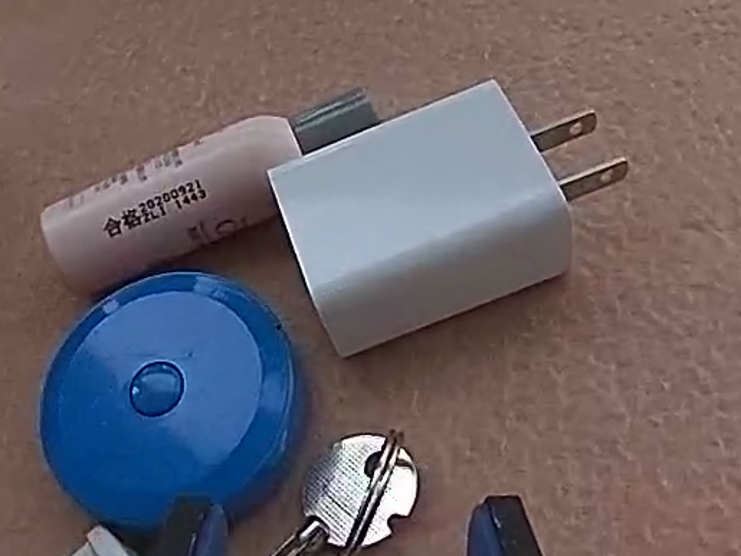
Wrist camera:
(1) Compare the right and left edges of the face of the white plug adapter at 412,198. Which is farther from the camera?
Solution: the left edge
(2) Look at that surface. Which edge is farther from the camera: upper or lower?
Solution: the upper edge
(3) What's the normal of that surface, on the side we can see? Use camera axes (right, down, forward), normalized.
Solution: [-0.19, -0.47, -0.86]
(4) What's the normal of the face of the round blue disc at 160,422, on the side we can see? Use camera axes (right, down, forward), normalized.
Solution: [-0.18, -0.47, -0.86]
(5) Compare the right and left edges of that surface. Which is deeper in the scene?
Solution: the left edge
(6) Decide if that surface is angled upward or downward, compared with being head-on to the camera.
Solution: upward
